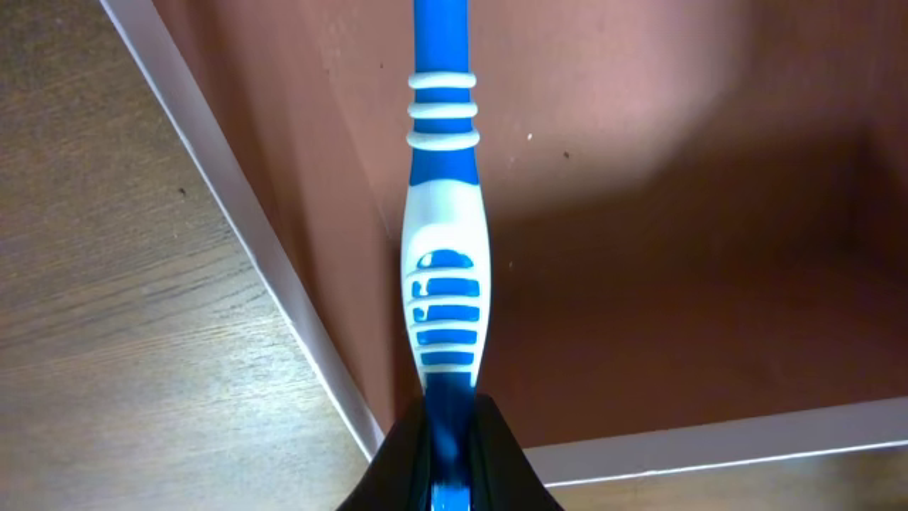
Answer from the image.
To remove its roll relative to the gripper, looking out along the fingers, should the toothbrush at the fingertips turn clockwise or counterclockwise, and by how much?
turn it clockwise by 2 degrees
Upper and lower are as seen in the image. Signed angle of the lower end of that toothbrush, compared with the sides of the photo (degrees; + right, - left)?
2
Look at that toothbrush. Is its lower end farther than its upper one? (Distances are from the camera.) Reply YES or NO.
YES
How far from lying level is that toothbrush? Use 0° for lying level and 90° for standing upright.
21 degrees
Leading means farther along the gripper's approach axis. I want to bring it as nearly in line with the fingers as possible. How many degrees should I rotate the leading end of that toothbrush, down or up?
turn it down by 74 degrees
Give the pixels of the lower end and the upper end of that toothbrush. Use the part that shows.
453,509 and 437,0
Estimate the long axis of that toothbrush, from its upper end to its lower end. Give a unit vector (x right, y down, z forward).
x=0.03, y=0.98, z=0.18
